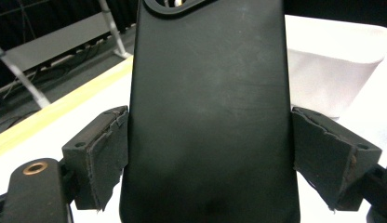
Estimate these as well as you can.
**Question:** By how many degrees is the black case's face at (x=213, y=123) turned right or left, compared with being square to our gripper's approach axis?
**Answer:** left by 5°

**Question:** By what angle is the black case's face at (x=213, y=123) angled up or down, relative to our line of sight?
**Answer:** up by 7°

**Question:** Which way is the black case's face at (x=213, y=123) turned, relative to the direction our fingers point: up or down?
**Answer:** up

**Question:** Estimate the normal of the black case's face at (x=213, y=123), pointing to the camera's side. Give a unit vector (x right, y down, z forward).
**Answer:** [-0.06, -0.17, -0.98]

